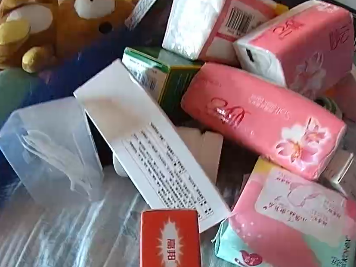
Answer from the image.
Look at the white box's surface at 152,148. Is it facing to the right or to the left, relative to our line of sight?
Left
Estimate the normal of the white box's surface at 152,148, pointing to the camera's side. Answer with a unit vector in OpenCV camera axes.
(-0.13, -0.18, -0.98)
